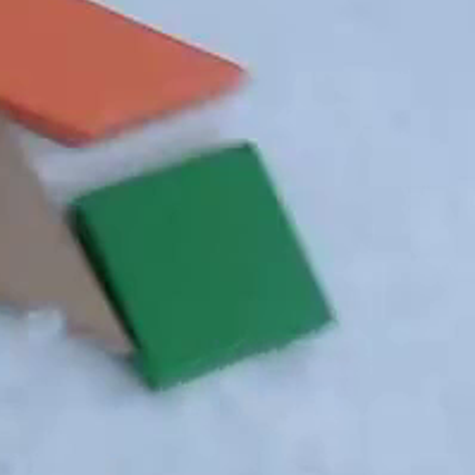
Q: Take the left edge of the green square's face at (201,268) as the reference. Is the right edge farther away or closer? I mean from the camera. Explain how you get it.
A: Normal (right, down, forward): x=0.34, y=-0.32, z=-0.89
Result: farther away
